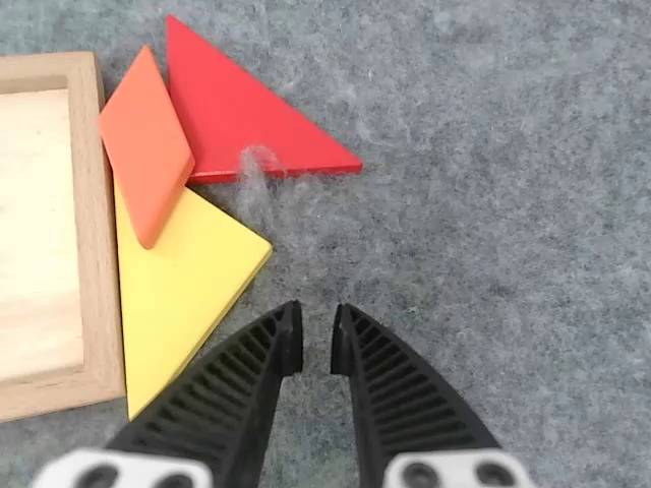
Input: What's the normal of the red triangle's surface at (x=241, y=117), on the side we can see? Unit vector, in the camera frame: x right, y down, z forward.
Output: [0.12, -0.29, -0.95]
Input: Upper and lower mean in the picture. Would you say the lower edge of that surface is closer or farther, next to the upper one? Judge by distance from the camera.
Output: closer
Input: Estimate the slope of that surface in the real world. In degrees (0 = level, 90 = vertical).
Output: 0°
